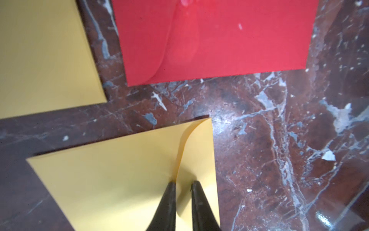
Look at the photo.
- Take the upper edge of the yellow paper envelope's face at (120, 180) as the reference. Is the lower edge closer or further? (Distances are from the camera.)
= Further
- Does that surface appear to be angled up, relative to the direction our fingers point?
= Yes
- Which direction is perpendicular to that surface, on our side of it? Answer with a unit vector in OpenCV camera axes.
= [0.15, 0.27, -0.95]
